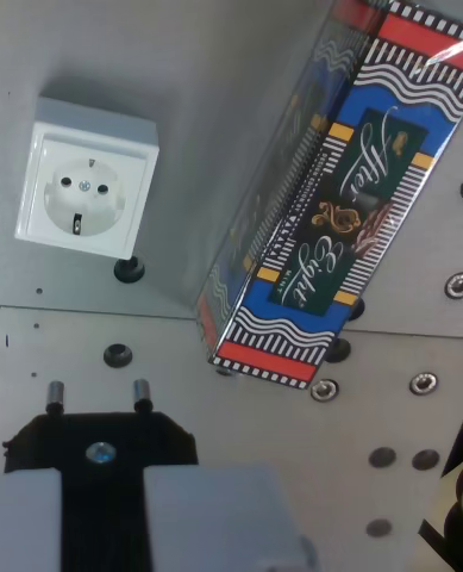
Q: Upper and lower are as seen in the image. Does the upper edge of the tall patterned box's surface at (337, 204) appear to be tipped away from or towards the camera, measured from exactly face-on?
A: Towards.
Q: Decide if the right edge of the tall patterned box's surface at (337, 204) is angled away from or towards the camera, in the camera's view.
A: Away.
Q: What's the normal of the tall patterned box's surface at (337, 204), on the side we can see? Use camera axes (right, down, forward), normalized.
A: x=0.19, y=0.44, z=-0.88
